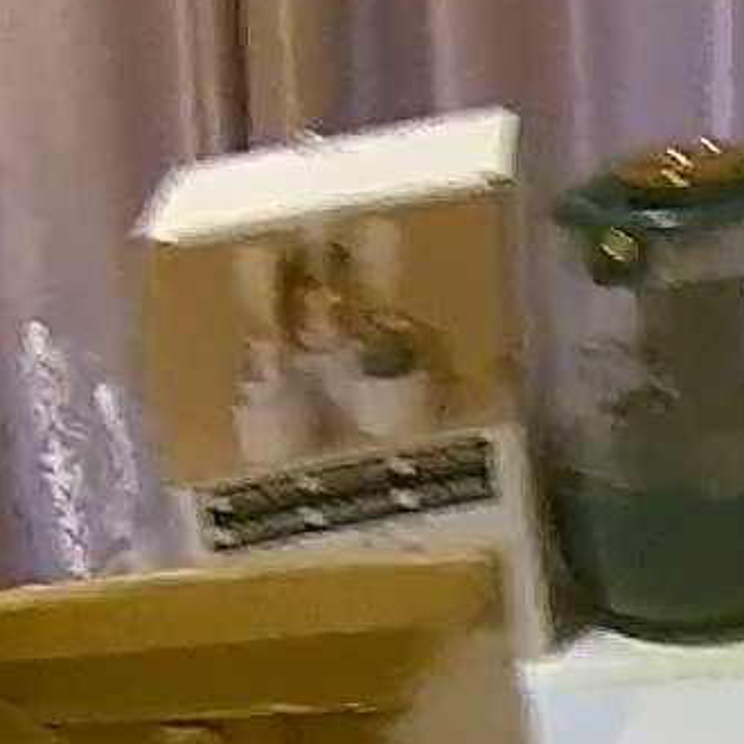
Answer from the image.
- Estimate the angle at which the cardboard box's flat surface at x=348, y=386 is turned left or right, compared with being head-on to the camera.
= 6° left.
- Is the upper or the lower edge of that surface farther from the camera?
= The lower edge.
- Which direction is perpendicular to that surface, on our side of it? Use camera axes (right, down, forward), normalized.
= x=-0.09, y=0.30, z=-0.95
